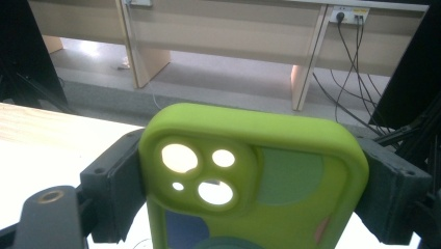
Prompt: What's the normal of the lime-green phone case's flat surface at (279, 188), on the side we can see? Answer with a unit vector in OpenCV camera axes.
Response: [-0.10, 0.37, -0.92]

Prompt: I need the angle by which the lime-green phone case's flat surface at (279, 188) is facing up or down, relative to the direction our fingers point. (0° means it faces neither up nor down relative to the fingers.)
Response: Down by 4°.

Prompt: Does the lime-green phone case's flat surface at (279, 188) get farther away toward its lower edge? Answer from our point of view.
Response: Yep.

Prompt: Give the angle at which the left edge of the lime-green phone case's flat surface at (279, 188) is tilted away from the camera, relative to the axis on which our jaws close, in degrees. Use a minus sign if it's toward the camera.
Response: 6

